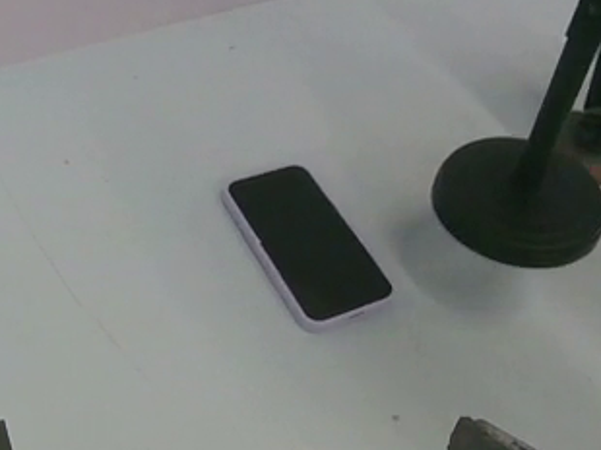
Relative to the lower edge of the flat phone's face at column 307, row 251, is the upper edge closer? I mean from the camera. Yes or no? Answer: no
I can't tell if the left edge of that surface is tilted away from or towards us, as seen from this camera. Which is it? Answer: towards
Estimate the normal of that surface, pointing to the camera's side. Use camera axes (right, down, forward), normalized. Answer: [0.13, -0.69, -0.72]
